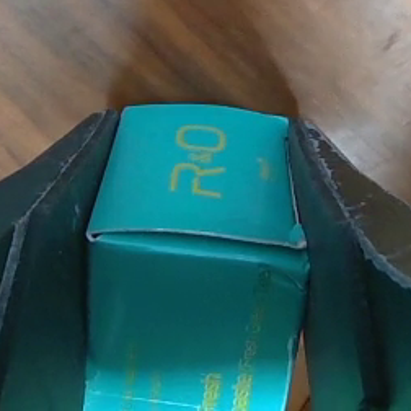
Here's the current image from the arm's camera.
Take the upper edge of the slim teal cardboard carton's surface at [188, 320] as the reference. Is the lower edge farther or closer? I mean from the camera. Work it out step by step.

Normal (right, down, forward): x=-0.06, y=0.48, z=-0.87
Result: Farther

